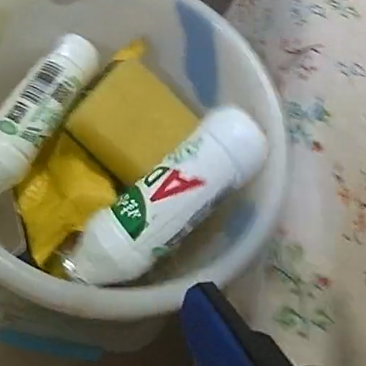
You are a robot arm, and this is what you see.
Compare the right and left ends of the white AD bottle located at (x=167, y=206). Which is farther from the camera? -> The right end
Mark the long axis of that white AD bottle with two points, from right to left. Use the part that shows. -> (x=255, y=121) and (x=73, y=286)
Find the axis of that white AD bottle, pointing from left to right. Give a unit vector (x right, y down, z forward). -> (0.73, -0.65, 0.21)
